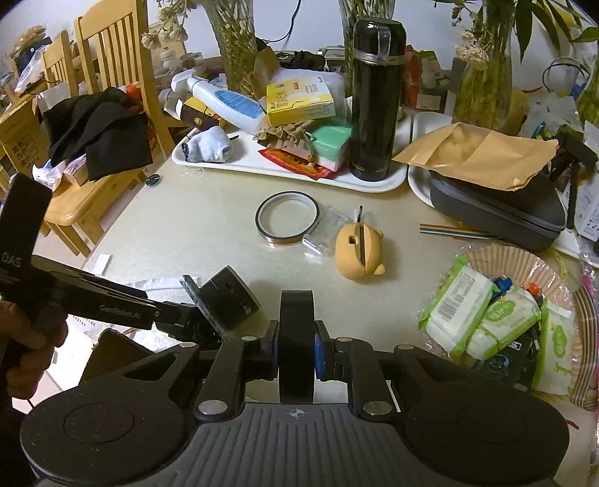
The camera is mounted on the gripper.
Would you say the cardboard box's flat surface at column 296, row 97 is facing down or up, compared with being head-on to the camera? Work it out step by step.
Normal (right, down, forward): [-0.17, -0.53, -0.83]
Result: Up
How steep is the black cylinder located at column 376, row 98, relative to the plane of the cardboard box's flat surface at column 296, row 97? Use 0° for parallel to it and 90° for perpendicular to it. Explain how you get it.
Ends: upper column 382, row 18; lower column 366, row 180
Axis, lower to upper (right, down, forward): [-0.07, -0.56, -0.83]
Other normal: [-0.17, -0.53, -0.83]
Result: 84 degrees
